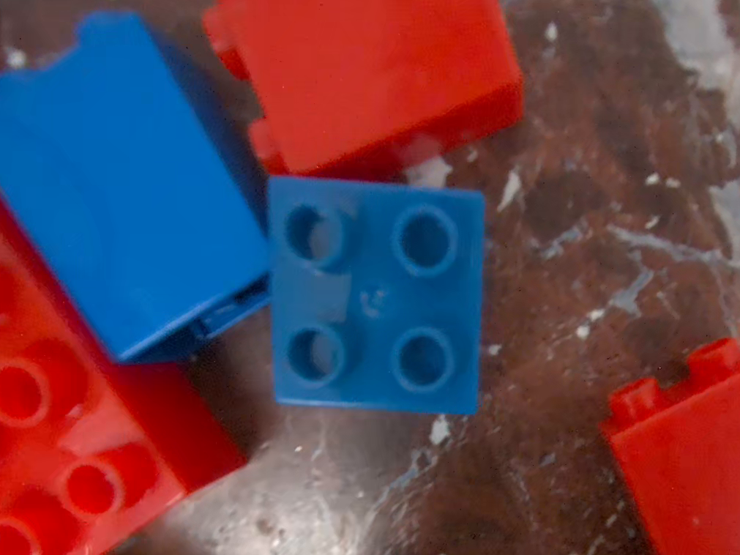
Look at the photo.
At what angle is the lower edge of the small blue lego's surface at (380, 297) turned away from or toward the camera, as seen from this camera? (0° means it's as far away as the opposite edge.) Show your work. Normal (right, down, forward): x=-0.28, y=-0.09, z=-0.96
Result: Toward by 3 deg.
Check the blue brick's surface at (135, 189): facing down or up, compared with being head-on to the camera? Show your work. Normal (right, down, forward): x=-0.26, y=-0.08, z=-0.96
Result: Up.
